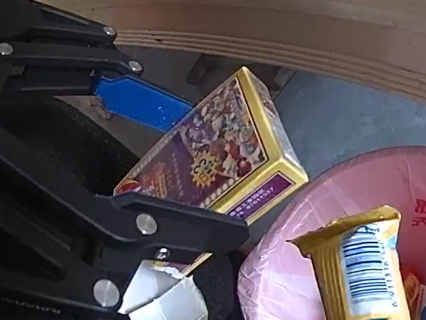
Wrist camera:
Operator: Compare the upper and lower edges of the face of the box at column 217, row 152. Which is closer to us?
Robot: lower
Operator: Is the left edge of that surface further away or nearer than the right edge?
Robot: further away
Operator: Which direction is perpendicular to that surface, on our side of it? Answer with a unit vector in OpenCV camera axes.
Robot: (-0.66, -0.43, -0.61)
